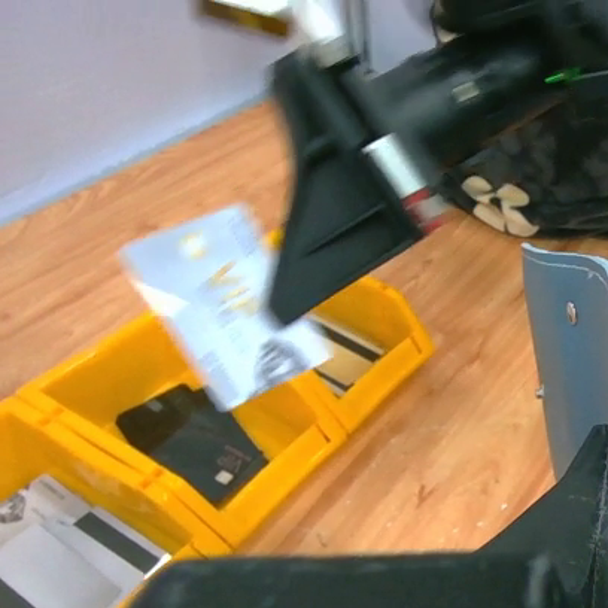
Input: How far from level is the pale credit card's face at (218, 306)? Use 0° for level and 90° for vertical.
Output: 40°
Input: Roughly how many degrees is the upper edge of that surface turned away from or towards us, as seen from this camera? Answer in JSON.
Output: {"direction": "away", "degrees": 5}
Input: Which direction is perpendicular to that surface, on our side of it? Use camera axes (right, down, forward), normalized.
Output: x=0.13, y=-0.09, z=-0.99
